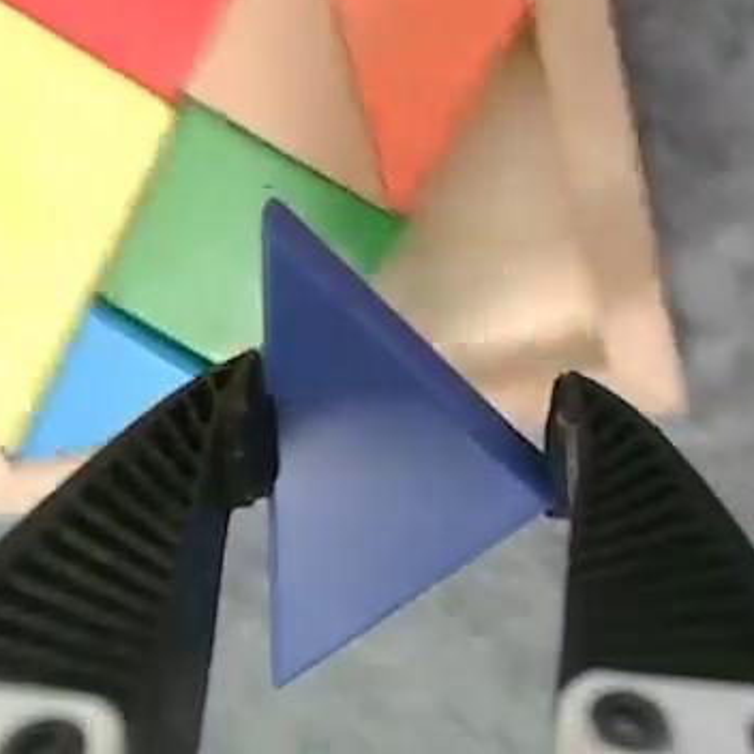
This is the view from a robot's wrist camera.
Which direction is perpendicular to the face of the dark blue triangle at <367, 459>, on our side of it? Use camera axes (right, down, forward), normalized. [-0.24, 0.42, -0.87]
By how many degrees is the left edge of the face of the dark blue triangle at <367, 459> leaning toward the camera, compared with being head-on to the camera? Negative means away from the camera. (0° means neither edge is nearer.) -17
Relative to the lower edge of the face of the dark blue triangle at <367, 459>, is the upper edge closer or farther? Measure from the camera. closer
